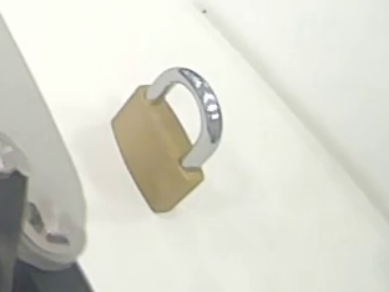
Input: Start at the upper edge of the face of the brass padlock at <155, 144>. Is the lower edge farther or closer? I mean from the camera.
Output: farther
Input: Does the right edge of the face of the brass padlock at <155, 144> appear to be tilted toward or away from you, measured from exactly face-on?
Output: toward
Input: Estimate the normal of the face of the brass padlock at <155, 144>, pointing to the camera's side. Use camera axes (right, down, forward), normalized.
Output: [-0.78, 0.10, -0.61]
